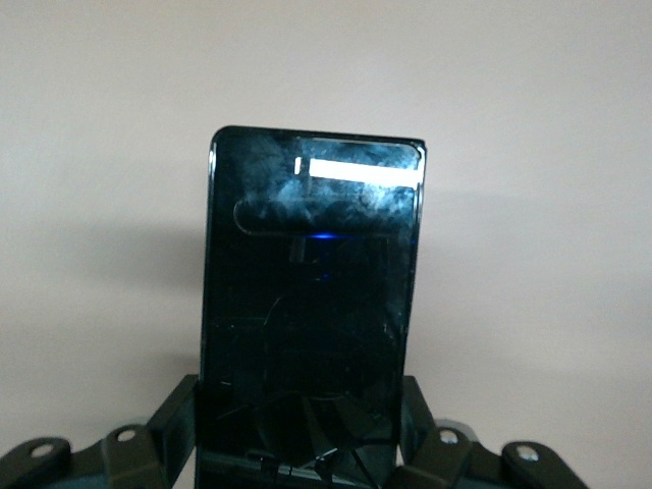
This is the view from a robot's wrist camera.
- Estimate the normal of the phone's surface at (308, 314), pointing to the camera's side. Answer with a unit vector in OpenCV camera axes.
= [0.00, 0.08, -1.00]
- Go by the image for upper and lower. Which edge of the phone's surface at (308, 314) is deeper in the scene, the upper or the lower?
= lower
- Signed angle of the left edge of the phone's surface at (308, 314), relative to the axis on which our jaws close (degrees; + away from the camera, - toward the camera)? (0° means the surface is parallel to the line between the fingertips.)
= 0
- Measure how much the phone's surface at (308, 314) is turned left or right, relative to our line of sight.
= 3 deg left
